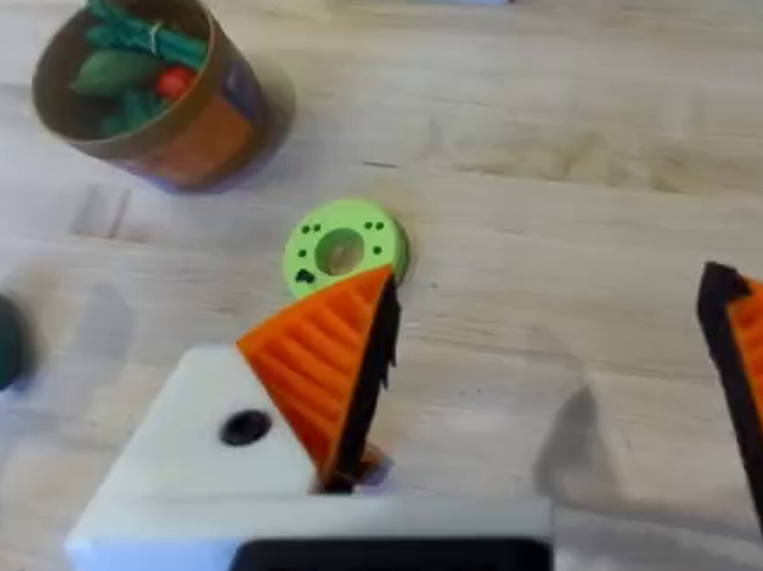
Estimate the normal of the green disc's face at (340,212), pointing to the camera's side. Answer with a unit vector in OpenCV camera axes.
x=-0.35, y=-0.31, z=-0.88
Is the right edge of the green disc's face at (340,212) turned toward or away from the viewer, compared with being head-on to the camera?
toward
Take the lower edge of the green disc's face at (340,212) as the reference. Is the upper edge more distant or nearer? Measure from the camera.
more distant
